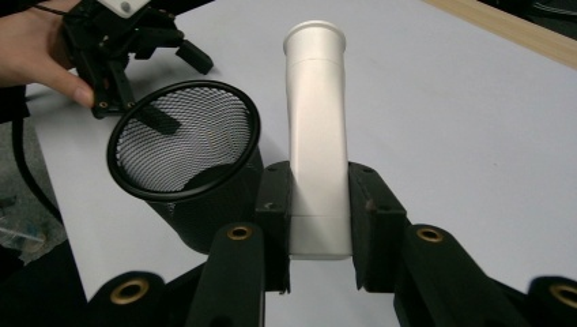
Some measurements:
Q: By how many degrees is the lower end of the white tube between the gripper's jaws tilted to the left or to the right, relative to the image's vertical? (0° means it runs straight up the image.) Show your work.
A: Ends: lower (320, 258); upper (315, 20)
Result: right by 1°
